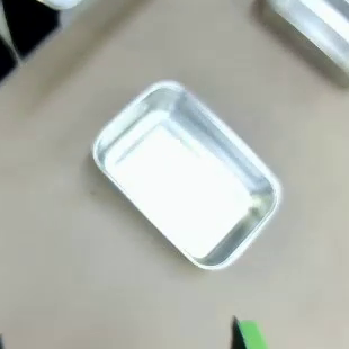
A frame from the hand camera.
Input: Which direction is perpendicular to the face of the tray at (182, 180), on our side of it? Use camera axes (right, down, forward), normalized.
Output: x=0.21, y=-0.24, z=-0.95
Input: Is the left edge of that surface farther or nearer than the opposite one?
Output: Nearer
